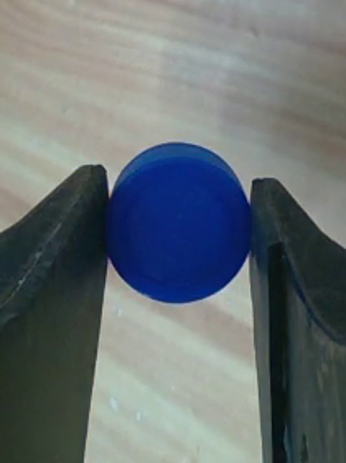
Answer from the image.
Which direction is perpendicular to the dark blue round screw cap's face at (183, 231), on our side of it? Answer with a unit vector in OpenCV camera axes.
[-0.06, 0.24, -0.97]
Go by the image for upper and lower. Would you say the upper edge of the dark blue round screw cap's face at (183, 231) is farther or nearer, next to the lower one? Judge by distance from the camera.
nearer
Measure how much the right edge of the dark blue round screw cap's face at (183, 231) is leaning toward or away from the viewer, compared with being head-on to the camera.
3 degrees toward
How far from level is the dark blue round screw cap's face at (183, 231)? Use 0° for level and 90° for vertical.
38 degrees
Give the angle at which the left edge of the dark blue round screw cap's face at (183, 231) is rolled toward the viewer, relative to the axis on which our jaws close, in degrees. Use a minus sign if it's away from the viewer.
0
